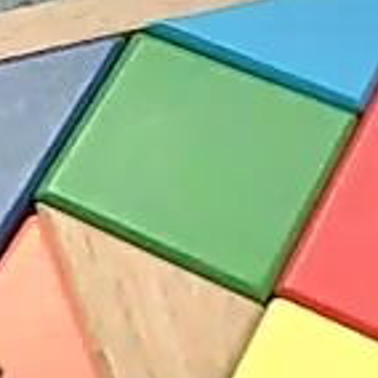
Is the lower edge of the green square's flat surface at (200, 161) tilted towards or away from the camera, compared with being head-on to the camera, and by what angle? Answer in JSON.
{"direction": "towards", "degrees": 34}
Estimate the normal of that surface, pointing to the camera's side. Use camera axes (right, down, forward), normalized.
x=0.16, y=-0.54, z=-0.83
